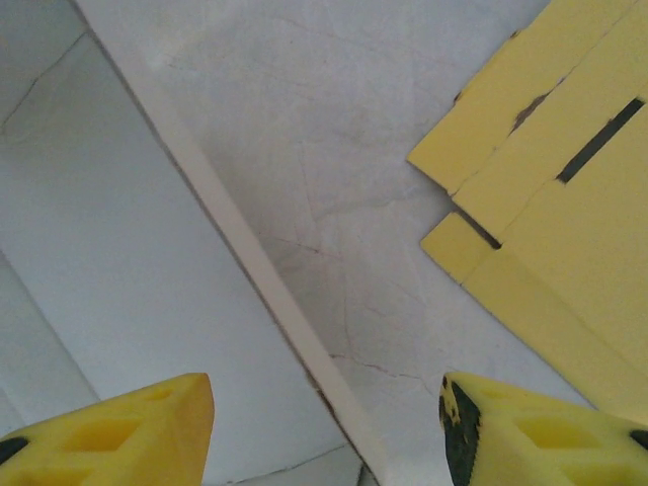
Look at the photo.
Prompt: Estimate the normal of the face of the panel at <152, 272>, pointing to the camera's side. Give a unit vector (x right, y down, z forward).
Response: [-0.04, -0.06, -1.00]

